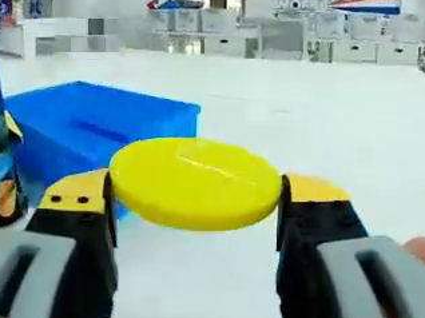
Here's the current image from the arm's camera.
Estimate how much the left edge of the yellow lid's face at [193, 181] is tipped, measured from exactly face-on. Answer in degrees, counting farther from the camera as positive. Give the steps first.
Normal (right, down, forward): [0.06, -0.86, -0.51]
Result: -4

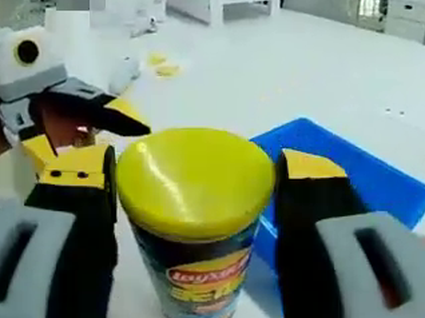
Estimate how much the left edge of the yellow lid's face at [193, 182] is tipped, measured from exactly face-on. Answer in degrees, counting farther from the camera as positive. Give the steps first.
Normal (right, down, forward): [0.04, -0.64, -0.76]
Result: 0

